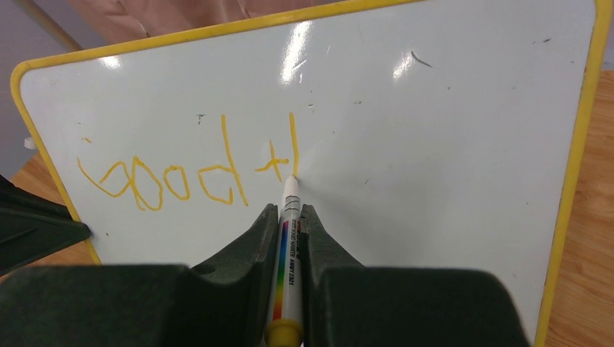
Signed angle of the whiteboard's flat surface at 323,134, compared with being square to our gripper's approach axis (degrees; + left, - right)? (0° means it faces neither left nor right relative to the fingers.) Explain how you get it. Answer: Normal (right, down, forward): (-0.19, 0.38, -0.90)
Fingers: (0.00, -0.77, 0.64)
Result: 13
